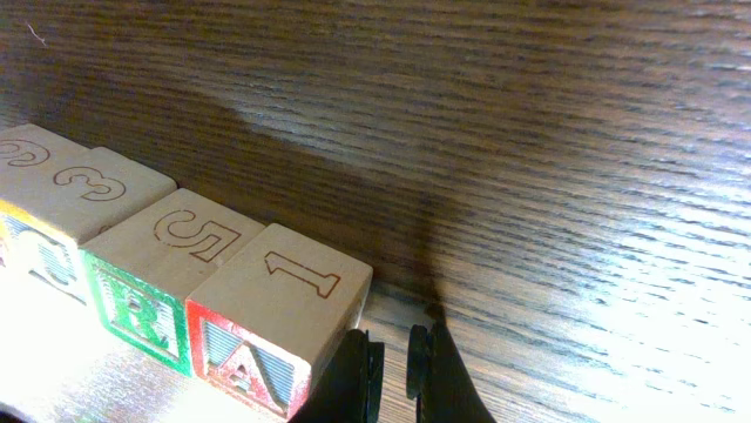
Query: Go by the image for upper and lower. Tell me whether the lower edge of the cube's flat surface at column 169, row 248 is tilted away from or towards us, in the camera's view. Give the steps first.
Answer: Normal (right, down, forward): [0.20, -0.76, -0.61]
Result: towards us
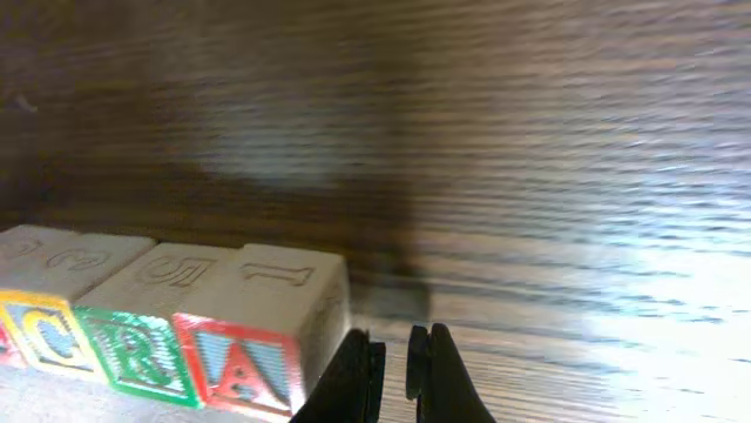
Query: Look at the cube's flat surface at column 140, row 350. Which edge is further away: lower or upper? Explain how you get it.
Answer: Normal (right, down, forward): [-0.24, 0.41, -0.88]
Result: the lower edge
